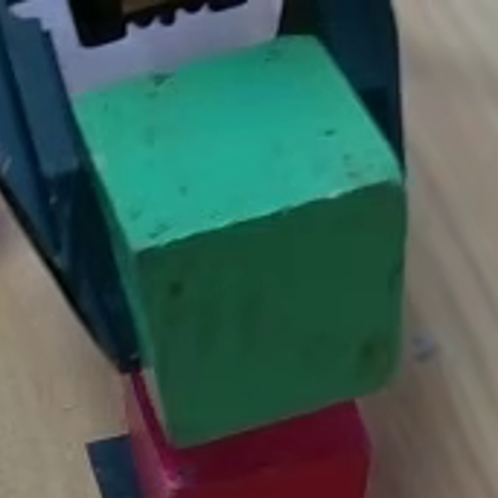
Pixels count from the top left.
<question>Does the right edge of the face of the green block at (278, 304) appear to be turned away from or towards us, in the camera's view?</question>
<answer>Away.</answer>
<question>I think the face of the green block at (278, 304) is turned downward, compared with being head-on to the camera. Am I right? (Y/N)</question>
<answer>Y</answer>
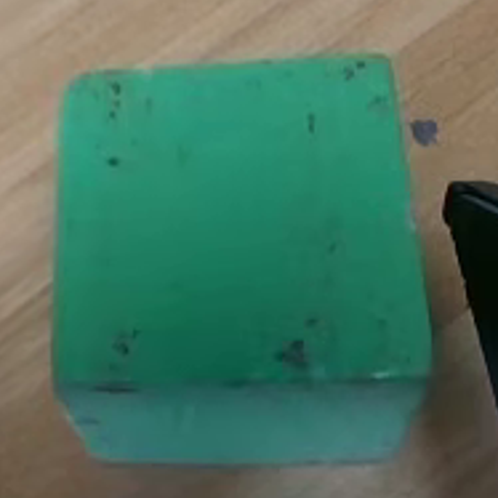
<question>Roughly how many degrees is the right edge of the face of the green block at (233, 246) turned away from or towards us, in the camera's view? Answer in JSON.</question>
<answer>{"direction": "none", "degrees": 0}</answer>
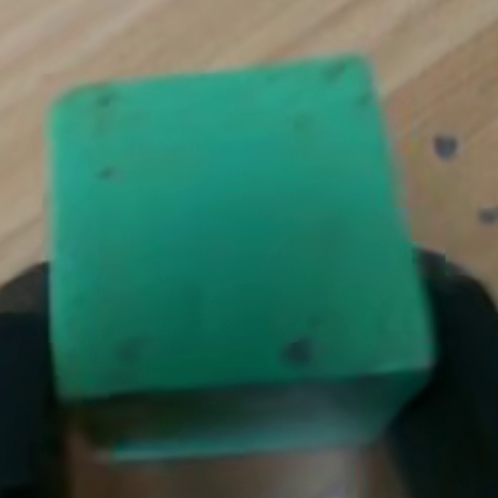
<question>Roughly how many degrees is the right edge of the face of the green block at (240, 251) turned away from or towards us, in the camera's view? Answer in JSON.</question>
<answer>{"direction": "away", "degrees": 3}</answer>
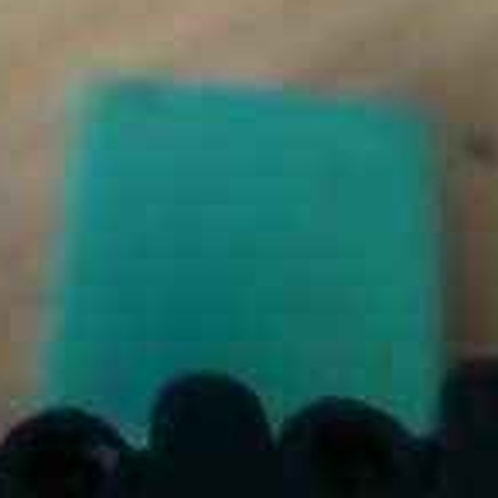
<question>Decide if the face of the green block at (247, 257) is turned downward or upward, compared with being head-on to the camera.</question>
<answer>Up.</answer>
